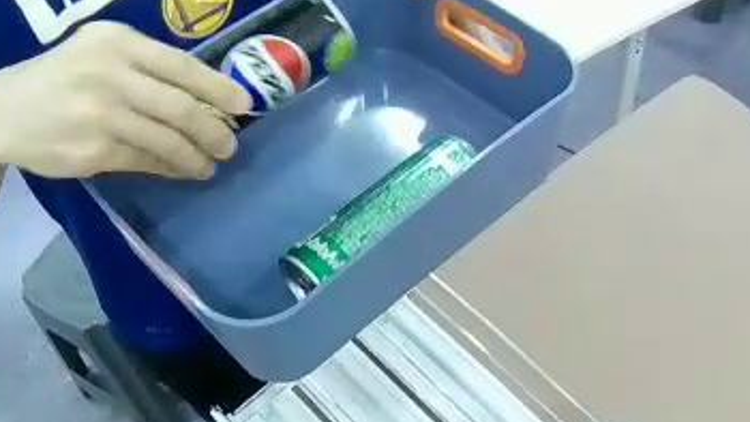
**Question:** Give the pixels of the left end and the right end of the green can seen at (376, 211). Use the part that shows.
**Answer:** (286, 283) and (467, 141)

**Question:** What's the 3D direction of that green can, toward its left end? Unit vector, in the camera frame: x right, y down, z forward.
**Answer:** [-0.73, 0.58, -0.37]

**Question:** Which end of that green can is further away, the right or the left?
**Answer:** right

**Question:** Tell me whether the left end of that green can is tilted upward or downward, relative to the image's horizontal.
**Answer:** down

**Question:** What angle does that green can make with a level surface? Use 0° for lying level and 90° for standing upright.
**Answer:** 0 degrees

